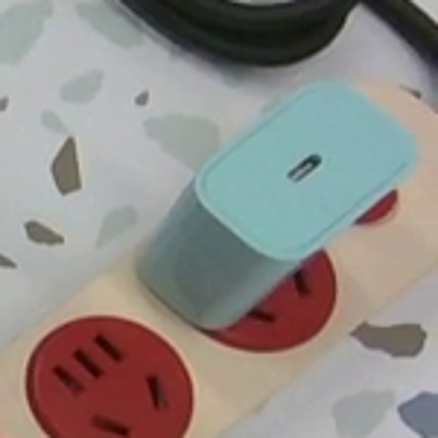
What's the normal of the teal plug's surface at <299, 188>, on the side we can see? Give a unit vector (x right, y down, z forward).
x=0.29, y=-0.44, z=-0.85
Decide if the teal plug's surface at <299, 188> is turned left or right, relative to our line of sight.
Right
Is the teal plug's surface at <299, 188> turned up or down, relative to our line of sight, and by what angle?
29 deg up
